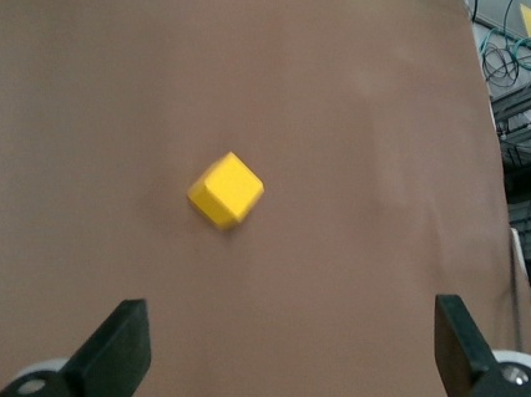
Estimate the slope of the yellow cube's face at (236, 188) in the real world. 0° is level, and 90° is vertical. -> 2 degrees
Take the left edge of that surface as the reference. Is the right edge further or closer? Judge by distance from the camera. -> Further
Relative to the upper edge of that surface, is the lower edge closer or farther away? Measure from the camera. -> Closer
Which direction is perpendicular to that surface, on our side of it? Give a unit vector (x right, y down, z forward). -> (0.47, -0.26, -0.84)
